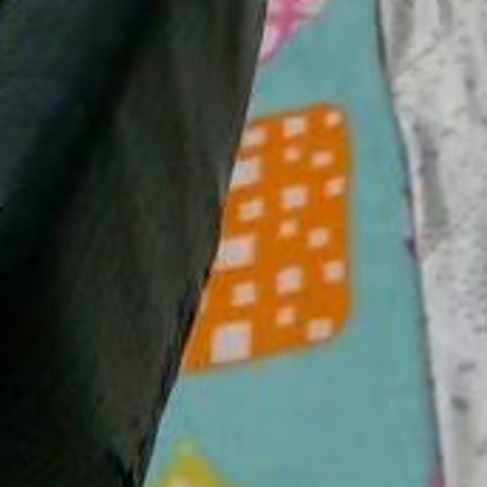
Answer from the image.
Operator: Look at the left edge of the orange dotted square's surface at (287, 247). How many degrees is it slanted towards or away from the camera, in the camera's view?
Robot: 19 degrees away
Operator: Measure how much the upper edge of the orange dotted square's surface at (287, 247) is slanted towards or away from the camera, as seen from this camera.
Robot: 39 degrees away
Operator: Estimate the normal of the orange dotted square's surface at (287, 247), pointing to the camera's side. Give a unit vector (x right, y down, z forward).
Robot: x=-0.28, y=-0.61, z=-0.74
